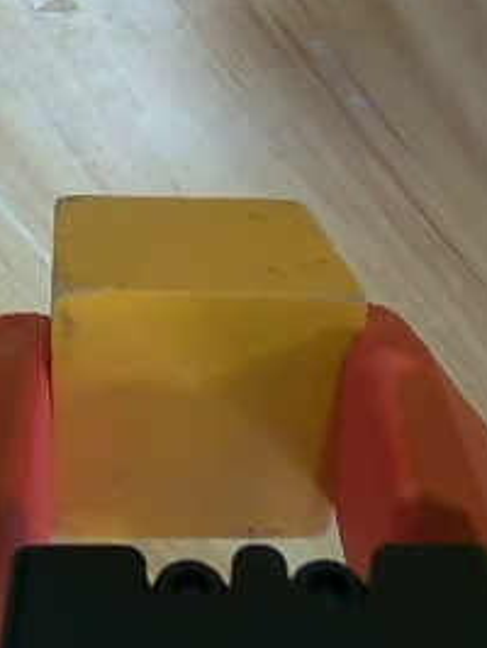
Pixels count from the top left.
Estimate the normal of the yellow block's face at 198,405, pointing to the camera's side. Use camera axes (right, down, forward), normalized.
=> [0.13, 0.50, -0.85]
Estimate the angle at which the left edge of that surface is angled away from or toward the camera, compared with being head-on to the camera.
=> 6° toward
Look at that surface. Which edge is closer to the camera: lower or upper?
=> upper
